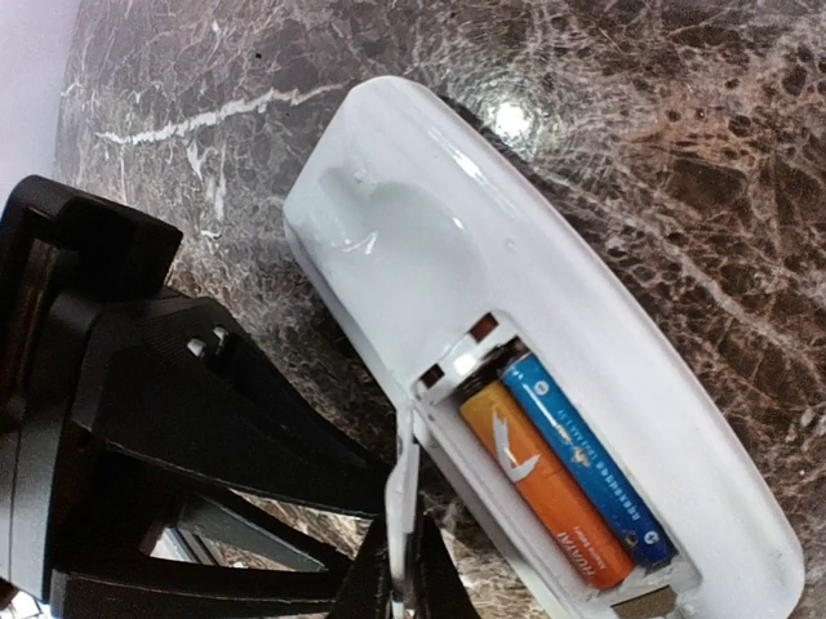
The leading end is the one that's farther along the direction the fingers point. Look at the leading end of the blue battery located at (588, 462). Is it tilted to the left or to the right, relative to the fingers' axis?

Left

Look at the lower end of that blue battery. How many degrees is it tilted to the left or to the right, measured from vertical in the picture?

Right by 36°

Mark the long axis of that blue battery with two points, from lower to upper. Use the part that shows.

(661, 565) and (512, 362)

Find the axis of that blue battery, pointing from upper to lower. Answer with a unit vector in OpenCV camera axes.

x=0.57, y=0.76, z=-0.32

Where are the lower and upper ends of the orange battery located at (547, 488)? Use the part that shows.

(617, 584) and (476, 392)

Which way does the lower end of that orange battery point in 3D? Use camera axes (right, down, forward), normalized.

x=0.57, y=0.77, z=-0.29

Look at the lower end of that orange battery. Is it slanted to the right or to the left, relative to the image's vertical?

Right

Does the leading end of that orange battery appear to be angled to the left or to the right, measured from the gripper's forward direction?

Left

